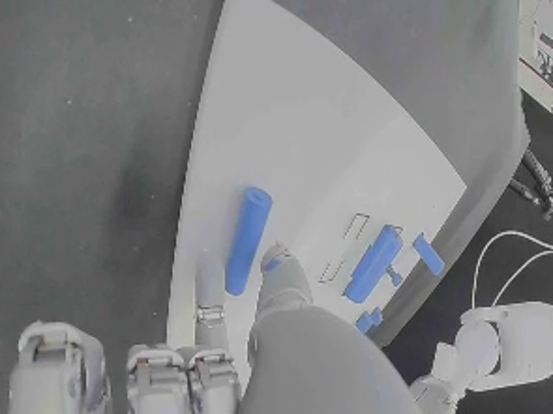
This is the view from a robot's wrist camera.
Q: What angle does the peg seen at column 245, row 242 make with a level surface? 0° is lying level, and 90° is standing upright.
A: 3 degrees
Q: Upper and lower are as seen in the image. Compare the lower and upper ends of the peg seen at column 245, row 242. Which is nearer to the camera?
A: upper
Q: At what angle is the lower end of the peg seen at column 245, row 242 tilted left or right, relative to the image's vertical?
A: left by 17 degrees
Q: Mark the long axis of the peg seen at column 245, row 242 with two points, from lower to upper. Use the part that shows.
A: column 229, row 294 and column 261, row 190
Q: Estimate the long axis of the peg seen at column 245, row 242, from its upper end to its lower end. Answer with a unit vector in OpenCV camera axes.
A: (-0.36, 0.81, 0.46)
